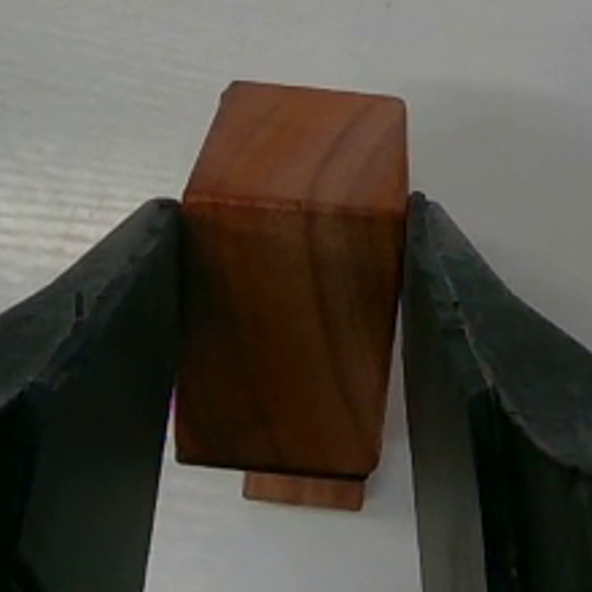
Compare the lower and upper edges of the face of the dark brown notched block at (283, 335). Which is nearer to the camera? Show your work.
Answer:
Normal (right, down, forward): x=-0.06, y=0.54, z=-0.84
Result: upper
